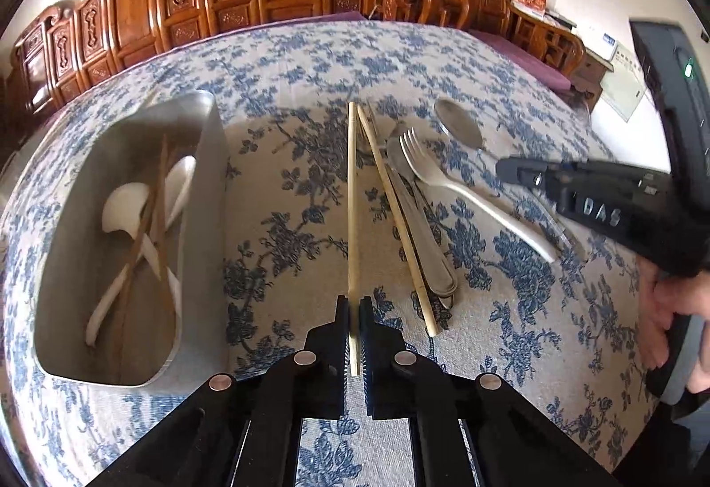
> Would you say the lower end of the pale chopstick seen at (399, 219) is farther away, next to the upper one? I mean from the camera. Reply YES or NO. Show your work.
Ends: lower (433, 336); upper (358, 105)
Axis, upper to lower (right, down, forward): [0.20, 0.88, -0.42]
Result: NO
